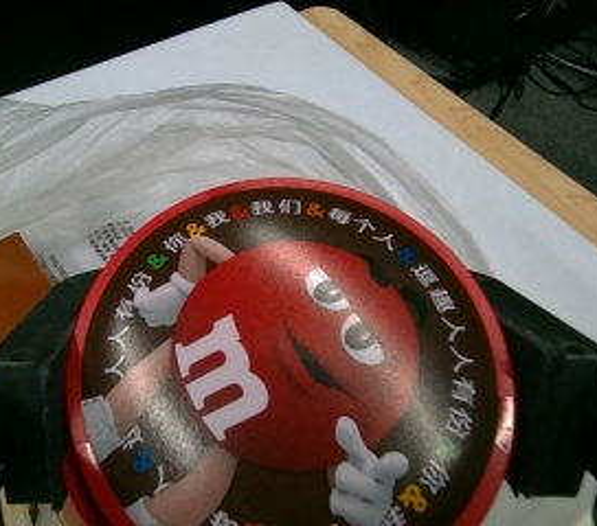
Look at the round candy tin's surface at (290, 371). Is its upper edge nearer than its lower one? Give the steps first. Normal (right, down, forward): x=0.09, y=-0.39, z=-0.92
Result: No
